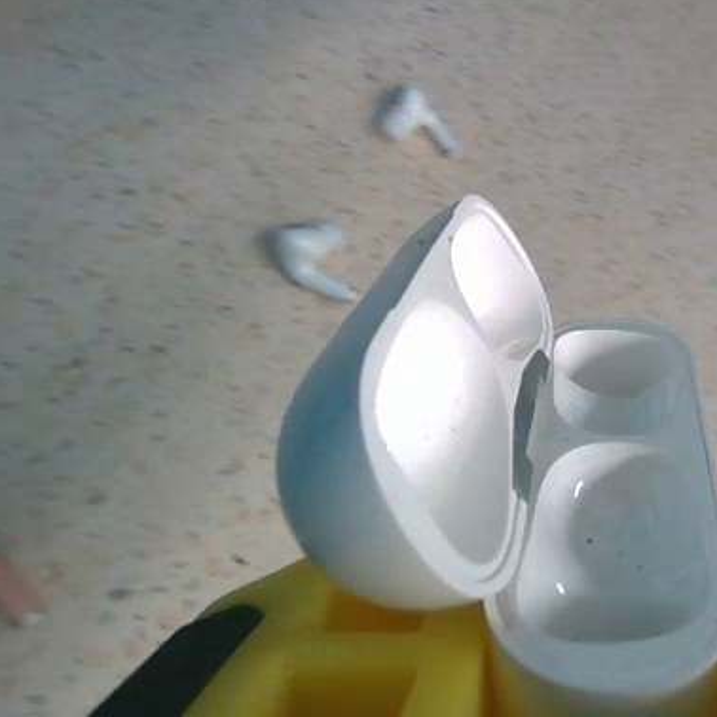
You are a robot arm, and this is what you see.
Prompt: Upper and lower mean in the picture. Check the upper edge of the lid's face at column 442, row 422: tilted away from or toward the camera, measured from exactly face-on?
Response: away

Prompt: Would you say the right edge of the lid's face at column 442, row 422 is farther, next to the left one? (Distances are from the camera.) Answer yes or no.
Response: yes

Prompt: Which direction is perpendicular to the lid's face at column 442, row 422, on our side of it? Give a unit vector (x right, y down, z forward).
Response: [0.78, -0.37, -0.51]

